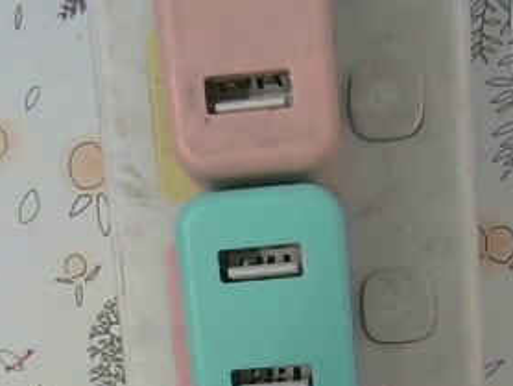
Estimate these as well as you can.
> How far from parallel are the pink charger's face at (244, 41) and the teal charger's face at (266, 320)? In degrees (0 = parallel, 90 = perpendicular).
3 degrees.
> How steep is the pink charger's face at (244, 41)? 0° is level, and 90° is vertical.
3 degrees.
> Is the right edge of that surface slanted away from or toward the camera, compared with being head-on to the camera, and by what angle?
6 degrees toward.
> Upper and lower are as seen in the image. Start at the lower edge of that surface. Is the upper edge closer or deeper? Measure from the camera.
Deeper.
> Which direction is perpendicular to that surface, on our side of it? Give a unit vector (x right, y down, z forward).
(-0.10, -0.12, -0.99)
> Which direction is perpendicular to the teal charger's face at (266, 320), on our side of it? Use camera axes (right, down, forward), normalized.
(-0.08, -0.18, -0.98)
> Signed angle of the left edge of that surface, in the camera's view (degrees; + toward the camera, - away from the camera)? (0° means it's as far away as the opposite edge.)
-4
